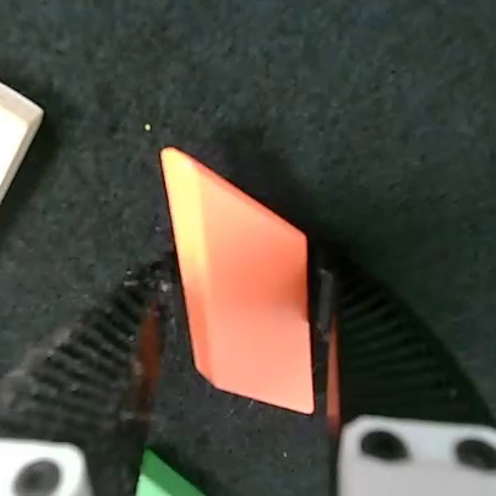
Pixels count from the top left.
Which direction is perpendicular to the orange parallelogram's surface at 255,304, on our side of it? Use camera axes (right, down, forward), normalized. (0.06, 0.53, -0.85)
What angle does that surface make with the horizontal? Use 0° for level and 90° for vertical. 3°
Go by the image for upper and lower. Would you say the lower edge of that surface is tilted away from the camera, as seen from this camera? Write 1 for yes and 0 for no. 1
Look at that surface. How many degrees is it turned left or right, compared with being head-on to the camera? 5° right
